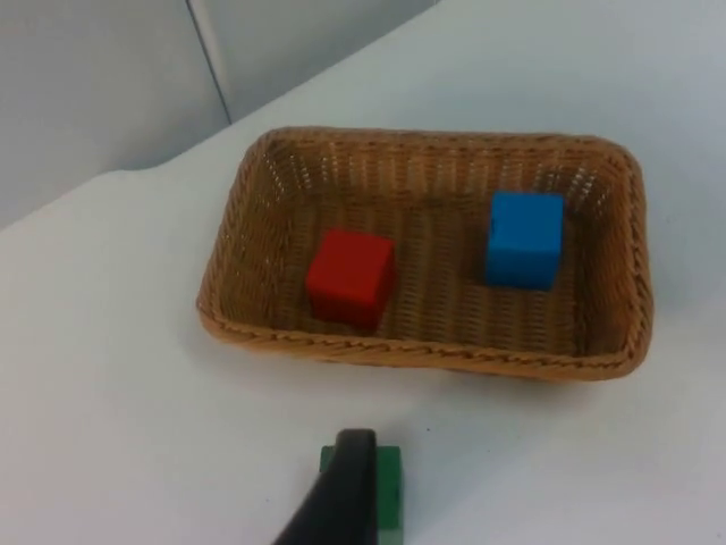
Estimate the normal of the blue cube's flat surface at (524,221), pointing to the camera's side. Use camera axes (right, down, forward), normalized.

x=-0.11, y=-0.54, z=-0.84

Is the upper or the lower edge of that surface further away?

the upper edge

